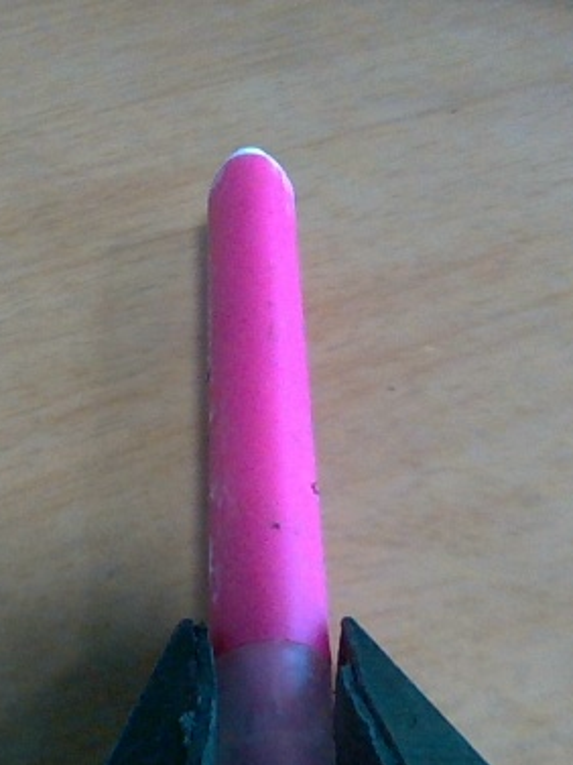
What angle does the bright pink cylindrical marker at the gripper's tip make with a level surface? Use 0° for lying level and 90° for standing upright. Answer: 2°.
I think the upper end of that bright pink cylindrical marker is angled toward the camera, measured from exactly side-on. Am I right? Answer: No.
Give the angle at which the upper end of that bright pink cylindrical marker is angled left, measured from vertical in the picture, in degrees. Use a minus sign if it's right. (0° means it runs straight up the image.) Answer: 2
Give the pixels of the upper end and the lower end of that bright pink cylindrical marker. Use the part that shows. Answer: <253, 149> and <267, 655>
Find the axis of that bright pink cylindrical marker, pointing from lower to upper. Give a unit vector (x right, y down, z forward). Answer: x=-0.04, y=-0.76, z=0.65
